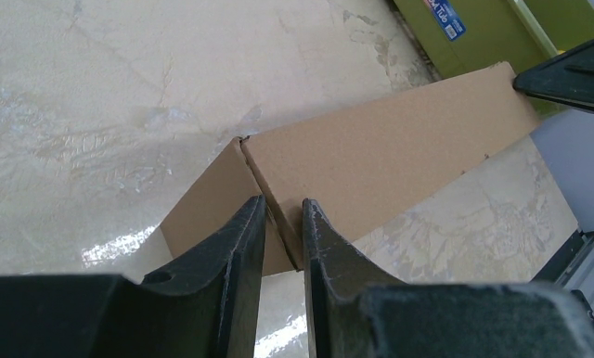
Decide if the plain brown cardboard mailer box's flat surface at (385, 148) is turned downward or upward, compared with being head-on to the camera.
Up
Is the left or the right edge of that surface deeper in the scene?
Right
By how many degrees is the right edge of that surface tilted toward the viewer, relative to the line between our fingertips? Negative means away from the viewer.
-26
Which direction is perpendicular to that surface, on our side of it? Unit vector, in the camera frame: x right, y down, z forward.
[0.45, -0.33, -0.83]
